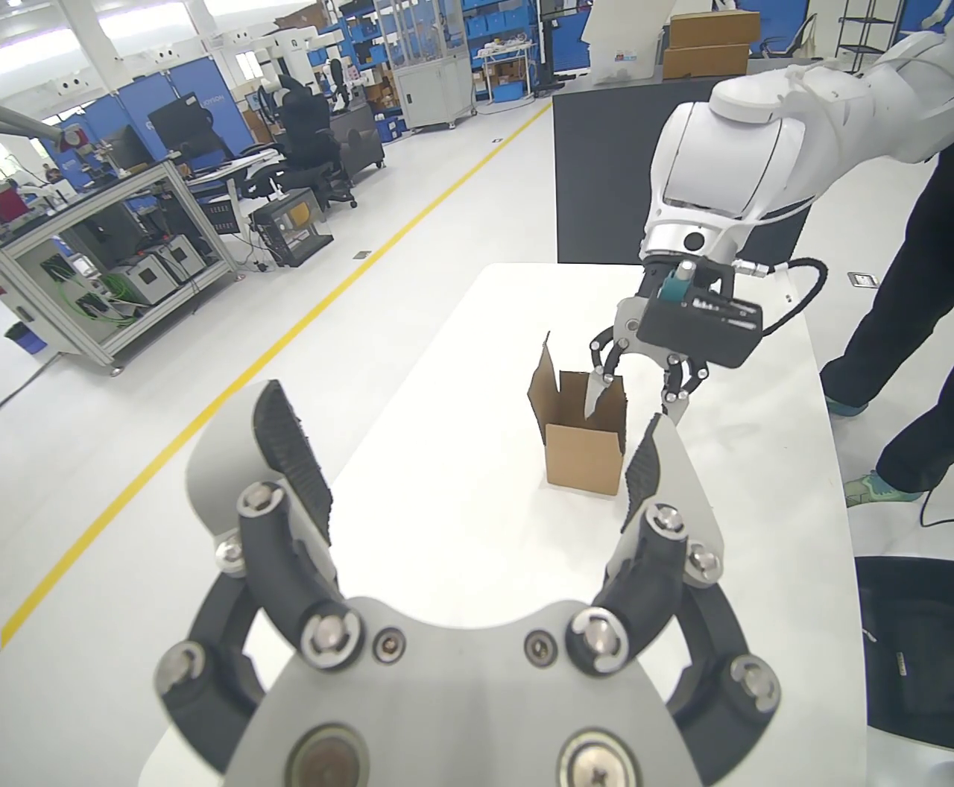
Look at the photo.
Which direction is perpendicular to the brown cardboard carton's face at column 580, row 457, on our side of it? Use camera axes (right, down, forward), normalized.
(-0.30, 0.70, -0.65)
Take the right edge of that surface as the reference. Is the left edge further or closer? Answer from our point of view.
further
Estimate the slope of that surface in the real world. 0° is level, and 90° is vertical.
87 degrees
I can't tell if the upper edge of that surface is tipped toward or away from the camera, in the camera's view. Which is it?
toward
